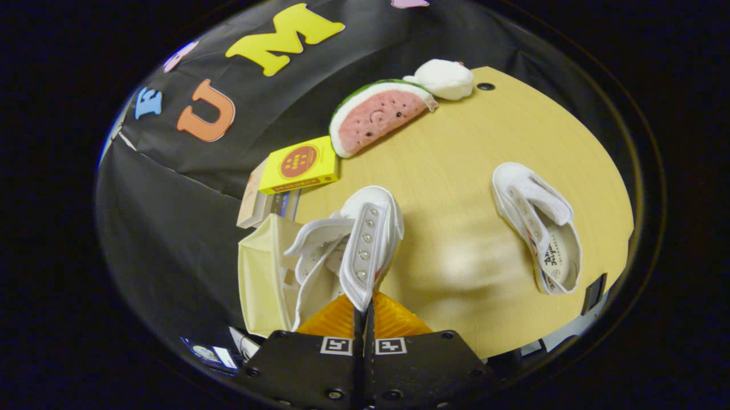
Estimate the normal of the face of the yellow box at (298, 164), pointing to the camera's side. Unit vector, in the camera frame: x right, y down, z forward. (-0.23, -0.38, -0.90)
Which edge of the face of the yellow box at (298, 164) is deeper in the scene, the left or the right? left
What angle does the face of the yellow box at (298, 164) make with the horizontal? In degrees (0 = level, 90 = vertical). 20°
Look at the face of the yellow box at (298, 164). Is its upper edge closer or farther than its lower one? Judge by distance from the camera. farther
